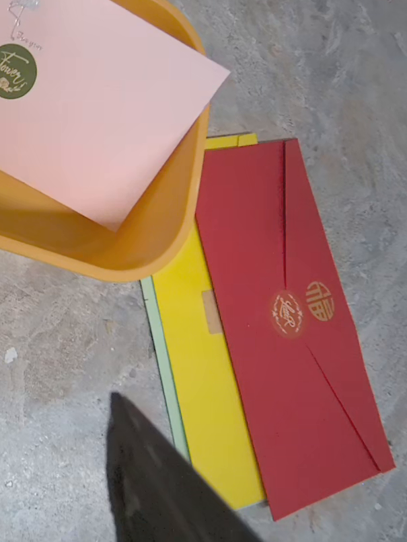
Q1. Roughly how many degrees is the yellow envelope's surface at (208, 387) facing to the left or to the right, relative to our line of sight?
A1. to the right by 40 deg

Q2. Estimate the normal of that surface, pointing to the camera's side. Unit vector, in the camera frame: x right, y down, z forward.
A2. x=0.64, y=0.00, z=-0.77

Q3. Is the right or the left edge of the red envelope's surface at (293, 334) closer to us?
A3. the left edge

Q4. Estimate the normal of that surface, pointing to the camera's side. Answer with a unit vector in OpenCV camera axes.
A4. x=0.64, y=-0.01, z=-0.77

